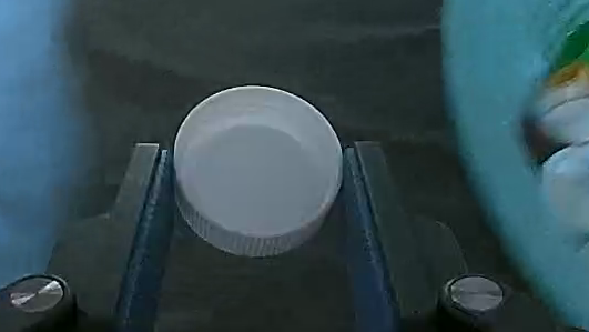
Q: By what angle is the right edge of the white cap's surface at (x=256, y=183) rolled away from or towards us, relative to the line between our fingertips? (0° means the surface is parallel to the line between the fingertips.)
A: towards us by 2 deg
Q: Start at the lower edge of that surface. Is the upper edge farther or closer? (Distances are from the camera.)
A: farther
